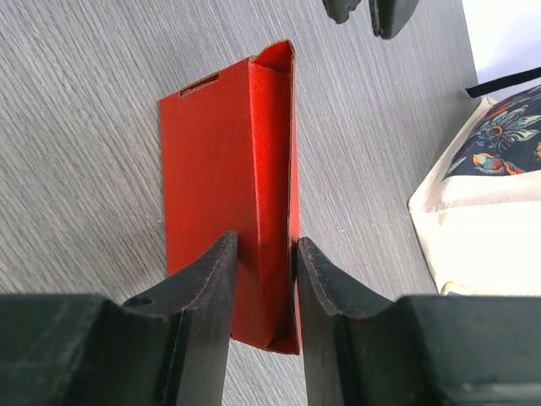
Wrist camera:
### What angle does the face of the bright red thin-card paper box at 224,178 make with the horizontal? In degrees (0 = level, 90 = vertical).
83 degrees

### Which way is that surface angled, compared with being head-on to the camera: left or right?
Left

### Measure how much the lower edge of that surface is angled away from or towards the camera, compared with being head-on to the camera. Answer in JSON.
{"direction": "away", "degrees": 1}

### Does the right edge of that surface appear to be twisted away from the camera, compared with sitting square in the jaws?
No

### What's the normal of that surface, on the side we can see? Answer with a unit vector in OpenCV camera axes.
(-0.69, 0.06, -0.72)

